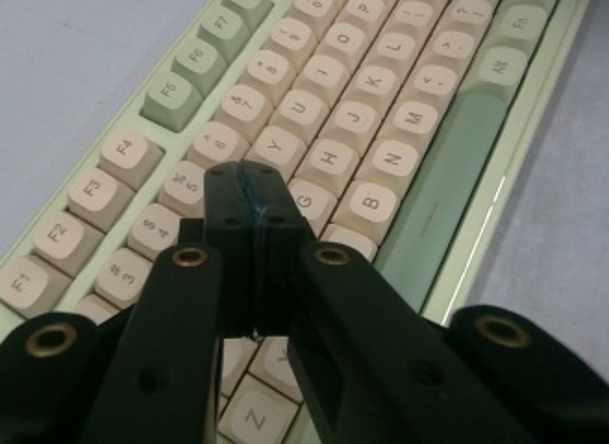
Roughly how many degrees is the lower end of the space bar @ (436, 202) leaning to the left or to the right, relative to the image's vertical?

left by 25°

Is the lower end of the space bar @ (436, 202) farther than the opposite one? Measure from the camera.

no

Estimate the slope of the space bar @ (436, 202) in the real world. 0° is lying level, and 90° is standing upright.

0°

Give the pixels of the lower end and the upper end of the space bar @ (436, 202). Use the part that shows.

(391, 298) and (487, 94)

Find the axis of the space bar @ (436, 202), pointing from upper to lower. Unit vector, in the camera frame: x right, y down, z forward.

(-0.46, 0.81, -0.38)

